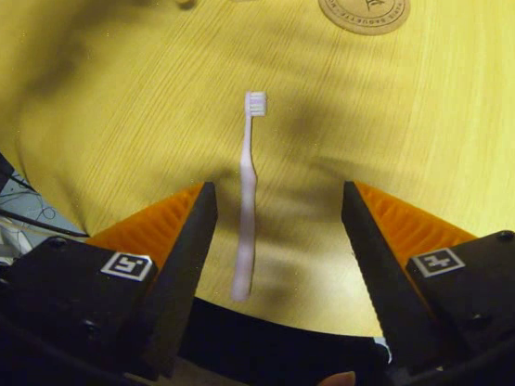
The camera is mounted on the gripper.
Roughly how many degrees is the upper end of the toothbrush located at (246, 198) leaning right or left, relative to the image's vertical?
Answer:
1 degree right
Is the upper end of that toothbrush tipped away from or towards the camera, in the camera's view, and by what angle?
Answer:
1 degree away
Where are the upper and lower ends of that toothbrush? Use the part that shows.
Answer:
(250, 91) and (245, 301)
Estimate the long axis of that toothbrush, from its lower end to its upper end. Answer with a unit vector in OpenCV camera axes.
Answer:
x=0.02, y=-1.00, z=0.04
